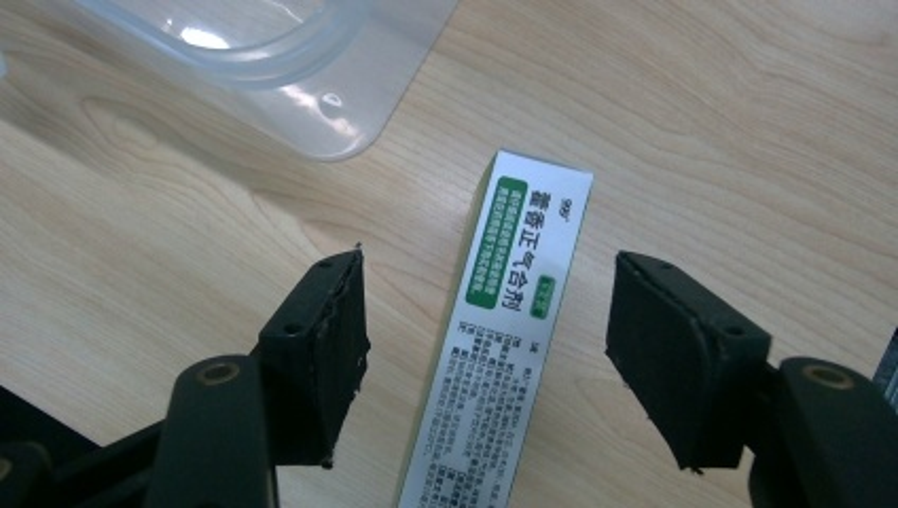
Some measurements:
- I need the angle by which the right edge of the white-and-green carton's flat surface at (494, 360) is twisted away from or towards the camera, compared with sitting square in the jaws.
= Towards the camera by 1°.
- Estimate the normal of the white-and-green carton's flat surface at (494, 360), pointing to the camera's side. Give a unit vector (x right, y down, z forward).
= x=-0.01, y=-0.07, z=-1.00
